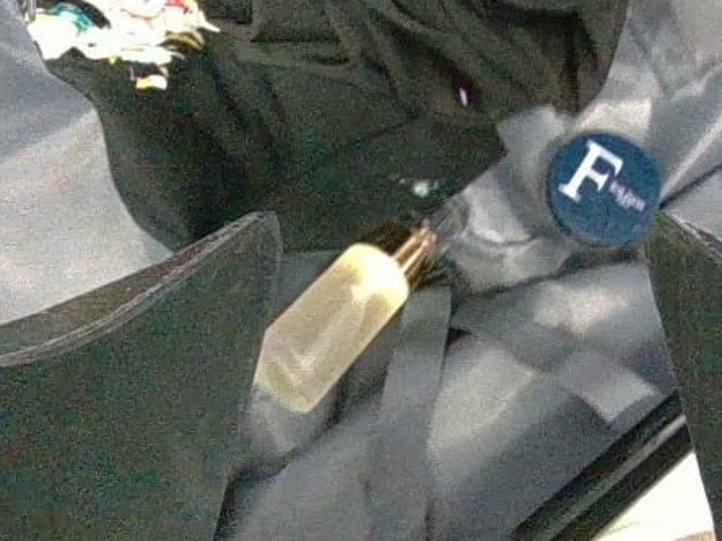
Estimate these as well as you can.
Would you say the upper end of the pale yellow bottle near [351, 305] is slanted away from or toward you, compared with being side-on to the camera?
away
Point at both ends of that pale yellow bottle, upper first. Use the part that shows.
[426, 224] and [270, 393]
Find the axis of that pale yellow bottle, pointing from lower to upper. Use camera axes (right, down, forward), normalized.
[0.63, -0.66, 0.42]
